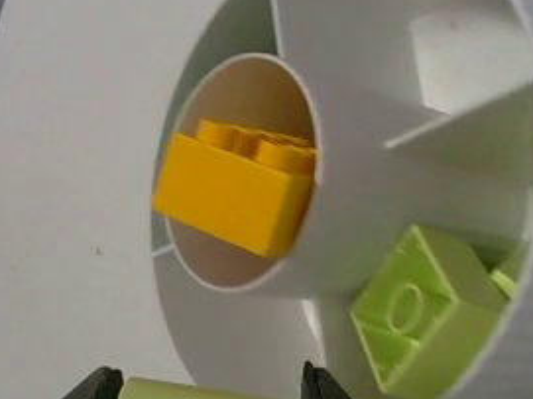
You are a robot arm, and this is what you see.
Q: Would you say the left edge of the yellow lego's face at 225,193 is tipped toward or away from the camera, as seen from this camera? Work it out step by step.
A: Normal (right, down, forward): x=-0.39, y=-0.06, z=-0.92
Result: away
